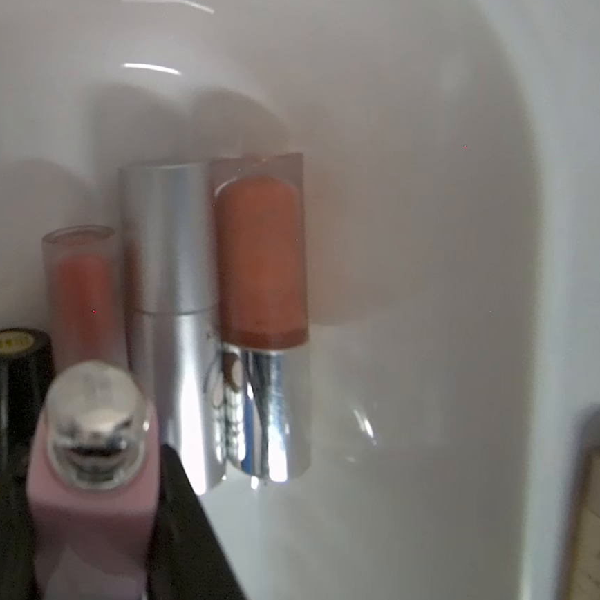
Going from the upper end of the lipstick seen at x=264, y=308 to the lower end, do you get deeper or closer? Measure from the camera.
Deeper
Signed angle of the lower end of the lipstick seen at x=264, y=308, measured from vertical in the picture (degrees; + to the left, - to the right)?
-2
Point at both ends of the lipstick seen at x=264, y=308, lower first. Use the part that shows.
x=270, y=480 and x=260, y=155
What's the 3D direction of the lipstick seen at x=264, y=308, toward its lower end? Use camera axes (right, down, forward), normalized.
(-0.01, 0.96, 0.29)
